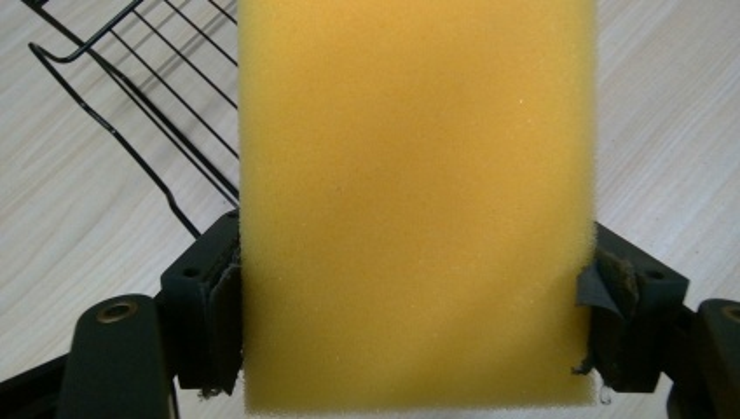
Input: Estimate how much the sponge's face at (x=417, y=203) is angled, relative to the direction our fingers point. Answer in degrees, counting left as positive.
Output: -1
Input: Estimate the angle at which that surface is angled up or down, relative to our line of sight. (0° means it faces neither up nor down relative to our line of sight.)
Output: 2 degrees down
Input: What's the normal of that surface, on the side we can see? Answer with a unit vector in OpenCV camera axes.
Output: [0.01, 0.05, -1.00]
